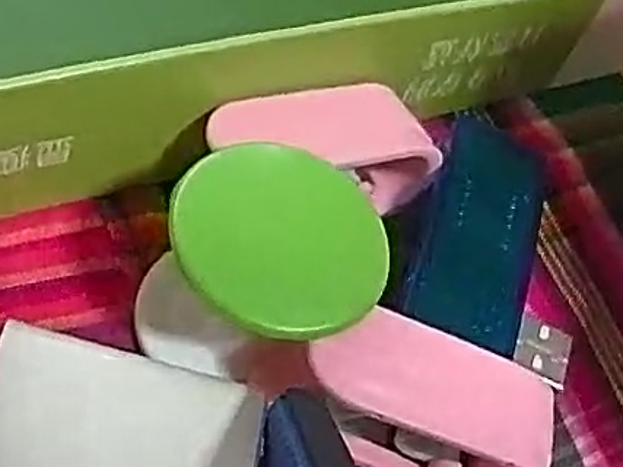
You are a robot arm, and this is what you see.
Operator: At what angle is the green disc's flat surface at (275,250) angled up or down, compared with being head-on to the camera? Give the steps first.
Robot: Normal (right, down, forward): x=0.32, y=-0.54, z=-0.78
Result: up by 33°
